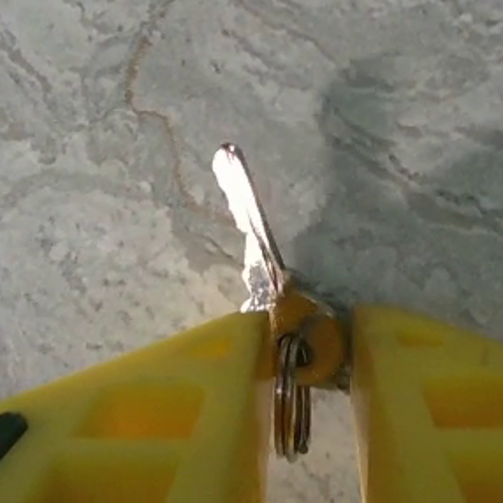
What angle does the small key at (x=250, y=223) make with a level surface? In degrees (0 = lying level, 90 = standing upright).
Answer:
3 deg
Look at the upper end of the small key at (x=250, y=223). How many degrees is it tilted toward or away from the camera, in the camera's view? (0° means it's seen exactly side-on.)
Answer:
Toward by 5 deg
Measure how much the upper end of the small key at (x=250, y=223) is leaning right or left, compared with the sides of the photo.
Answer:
Left by 19 deg
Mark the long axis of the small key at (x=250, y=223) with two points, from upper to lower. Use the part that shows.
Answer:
(x=224, y=144) and (x=278, y=305)
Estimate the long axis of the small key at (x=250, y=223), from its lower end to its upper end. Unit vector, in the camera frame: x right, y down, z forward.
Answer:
x=-0.33, y=-0.94, z=-0.12
